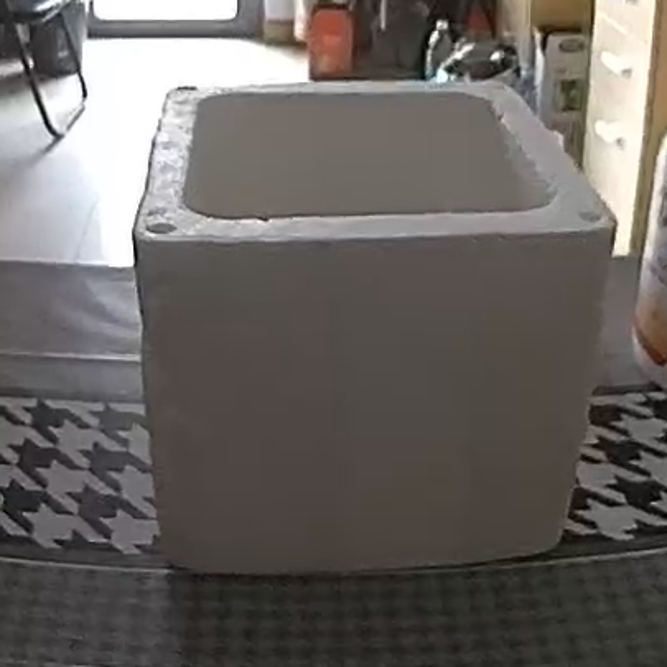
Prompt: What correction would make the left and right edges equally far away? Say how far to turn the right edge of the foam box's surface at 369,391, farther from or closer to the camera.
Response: turn it 8° closer to the camera

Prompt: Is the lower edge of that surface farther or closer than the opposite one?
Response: farther

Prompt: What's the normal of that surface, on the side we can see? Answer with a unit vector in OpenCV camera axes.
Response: x=0.08, y=0.53, z=-0.85

